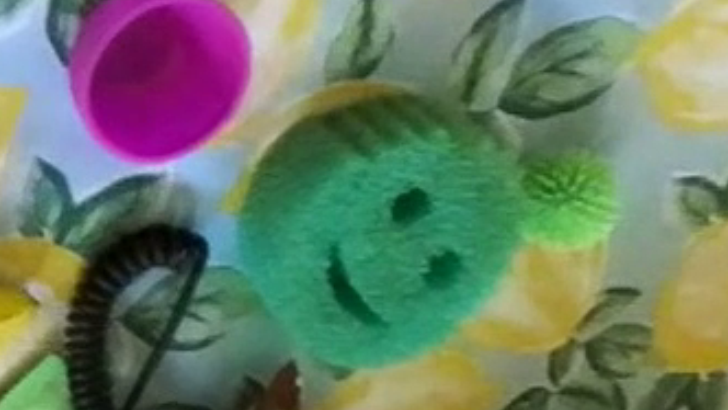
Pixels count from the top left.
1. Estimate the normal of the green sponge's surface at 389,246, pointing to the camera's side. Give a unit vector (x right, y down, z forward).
[0.43, 0.48, -0.76]
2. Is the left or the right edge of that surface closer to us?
left
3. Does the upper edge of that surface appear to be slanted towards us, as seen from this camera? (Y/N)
Y
